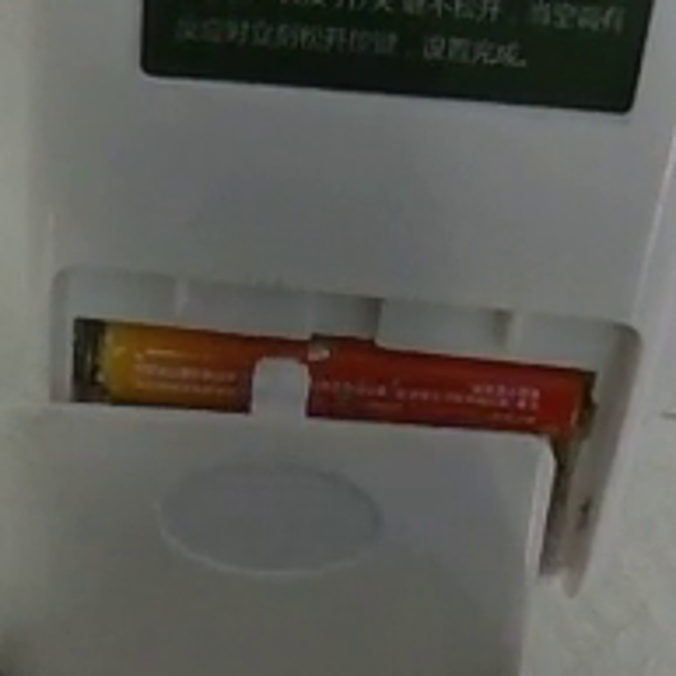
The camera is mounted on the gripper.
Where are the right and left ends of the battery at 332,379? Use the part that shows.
590,400 and 76,358
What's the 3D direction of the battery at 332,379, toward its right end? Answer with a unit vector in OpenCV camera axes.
x=0.99, y=0.09, z=0.10
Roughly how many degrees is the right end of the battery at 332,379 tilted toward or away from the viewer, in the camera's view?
6 degrees away
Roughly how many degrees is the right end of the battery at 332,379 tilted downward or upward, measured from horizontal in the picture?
5 degrees down
